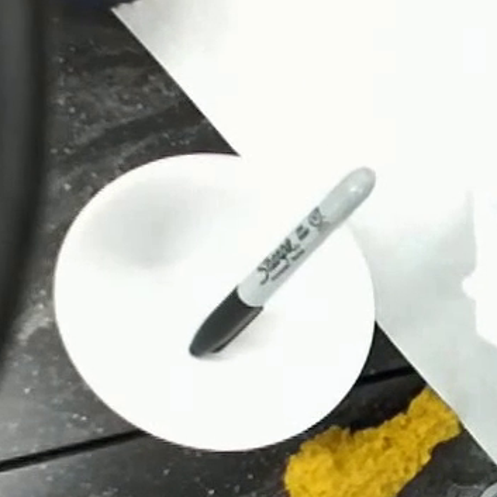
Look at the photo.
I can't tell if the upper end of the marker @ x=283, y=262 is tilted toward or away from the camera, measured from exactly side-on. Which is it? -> Toward.
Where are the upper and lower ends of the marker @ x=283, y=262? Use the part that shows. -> x=370, y=170 and x=194, y=356
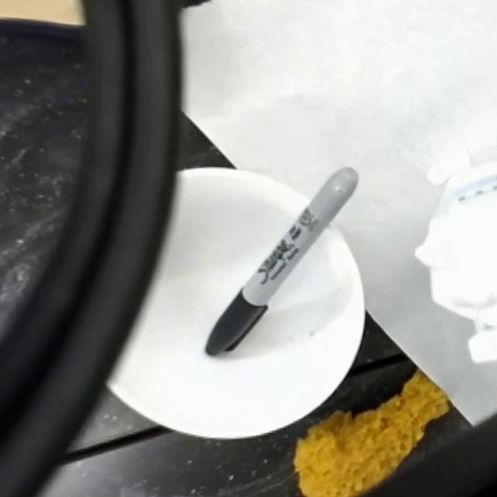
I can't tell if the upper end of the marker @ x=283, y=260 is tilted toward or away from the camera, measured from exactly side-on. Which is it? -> Toward.
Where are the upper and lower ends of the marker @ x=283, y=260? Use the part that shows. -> x=353, y=169 and x=209, y=355
